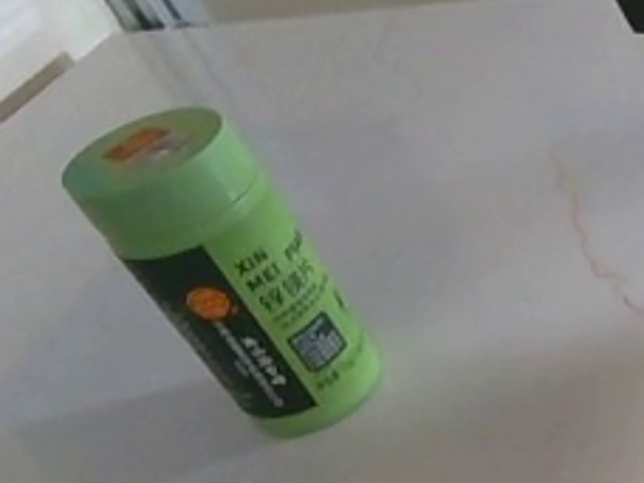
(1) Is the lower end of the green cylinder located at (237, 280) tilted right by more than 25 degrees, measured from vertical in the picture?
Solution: yes
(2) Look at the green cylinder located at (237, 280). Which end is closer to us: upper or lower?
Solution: upper
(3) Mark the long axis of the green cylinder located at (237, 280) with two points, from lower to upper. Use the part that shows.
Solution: (343, 417) and (120, 128)
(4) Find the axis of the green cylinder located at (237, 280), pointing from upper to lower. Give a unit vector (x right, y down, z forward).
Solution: x=0.46, y=0.77, z=0.45
